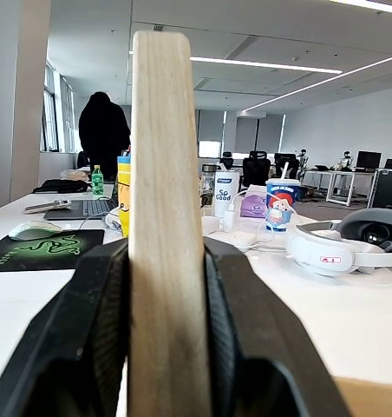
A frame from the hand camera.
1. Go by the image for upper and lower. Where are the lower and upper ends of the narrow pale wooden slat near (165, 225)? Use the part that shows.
(171, 416) and (160, 32)
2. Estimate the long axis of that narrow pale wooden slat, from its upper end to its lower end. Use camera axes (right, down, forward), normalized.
[0.07, 0.92, -0.38]
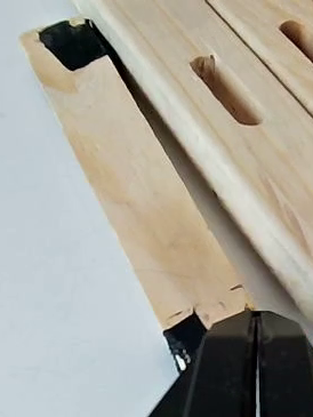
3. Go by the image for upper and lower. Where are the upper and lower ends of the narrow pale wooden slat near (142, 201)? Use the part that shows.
(45, 24) and (211, 329)
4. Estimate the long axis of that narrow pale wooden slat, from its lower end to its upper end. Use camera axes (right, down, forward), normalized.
[-0.38, -0.71, 0.60]
